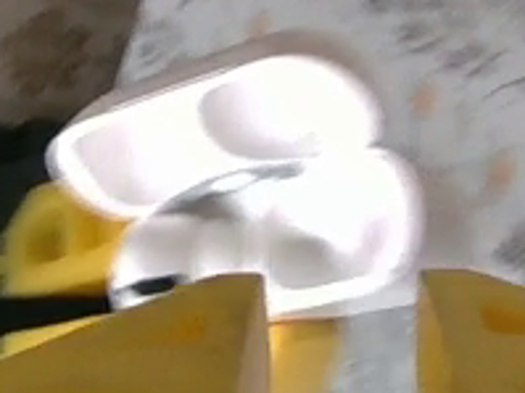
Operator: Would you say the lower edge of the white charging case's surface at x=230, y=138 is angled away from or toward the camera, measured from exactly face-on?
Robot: Away from the camera.
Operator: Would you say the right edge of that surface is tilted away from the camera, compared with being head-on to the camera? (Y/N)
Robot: N
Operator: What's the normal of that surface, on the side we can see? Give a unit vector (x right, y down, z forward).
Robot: [-0.27, 0.69, -0.67]
